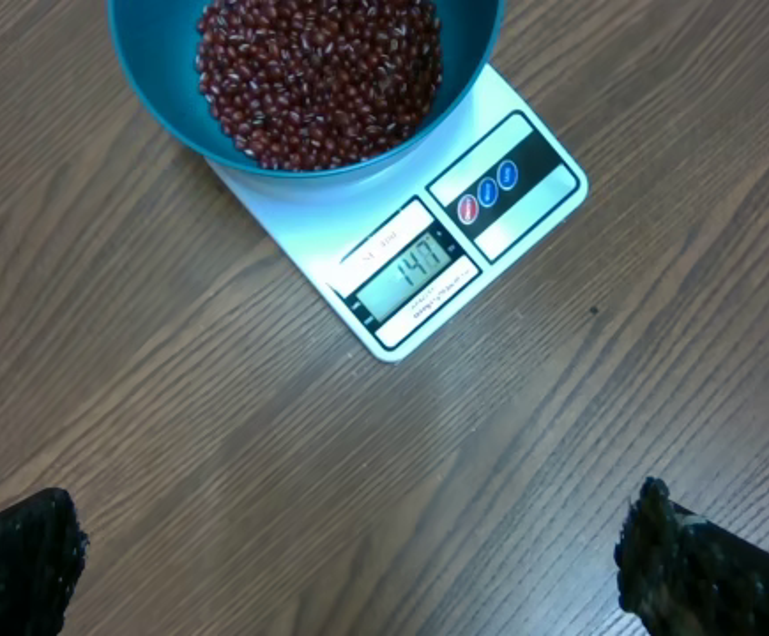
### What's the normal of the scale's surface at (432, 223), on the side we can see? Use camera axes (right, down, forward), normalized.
x=0.05, y=0.00, z=-1.00

